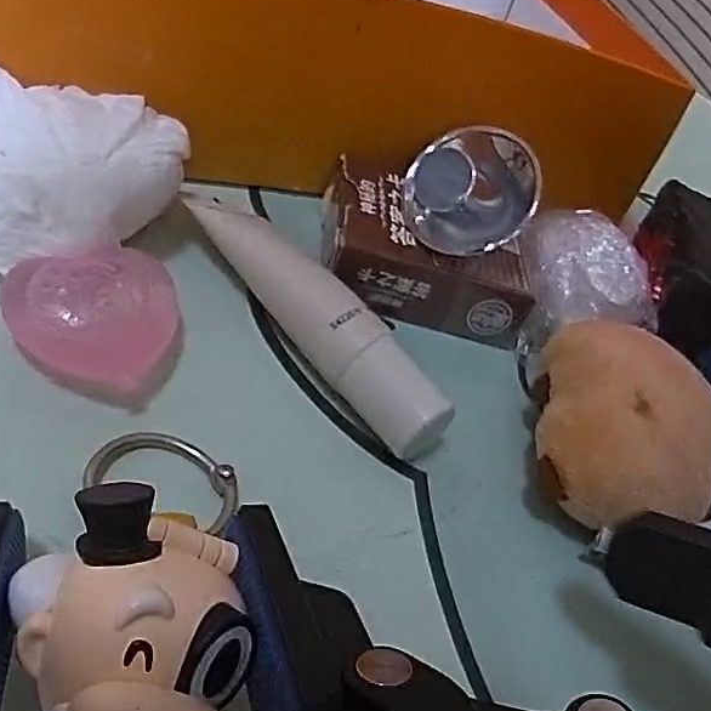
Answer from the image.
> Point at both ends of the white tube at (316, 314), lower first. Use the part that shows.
(435, 444) and (192, 188)
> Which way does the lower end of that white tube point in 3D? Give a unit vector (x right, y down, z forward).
[0.65, 0.69, -0.33]
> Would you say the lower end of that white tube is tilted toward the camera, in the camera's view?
yes
